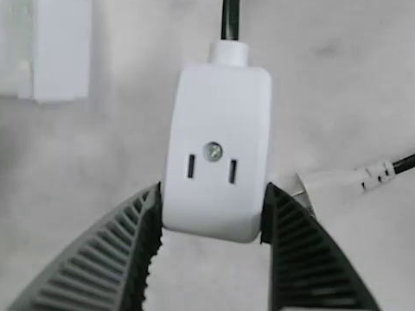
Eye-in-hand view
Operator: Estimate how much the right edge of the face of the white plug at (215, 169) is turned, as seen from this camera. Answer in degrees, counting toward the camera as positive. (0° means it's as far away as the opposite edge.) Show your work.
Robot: Normal (right, down, forward): (-0.13, 0.04, -0.99)
Result: 7
